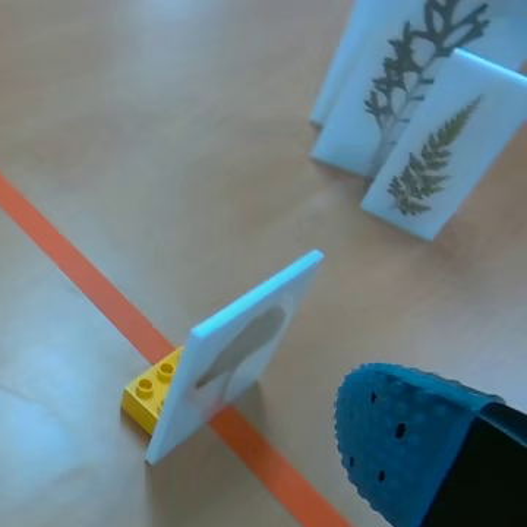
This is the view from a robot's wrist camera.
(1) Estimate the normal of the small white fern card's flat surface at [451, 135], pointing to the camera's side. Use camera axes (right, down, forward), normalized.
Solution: (-0.41, 0.50, -0.76)
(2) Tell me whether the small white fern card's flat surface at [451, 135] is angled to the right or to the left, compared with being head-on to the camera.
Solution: left
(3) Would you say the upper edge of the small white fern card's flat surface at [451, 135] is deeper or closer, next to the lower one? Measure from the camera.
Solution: closer
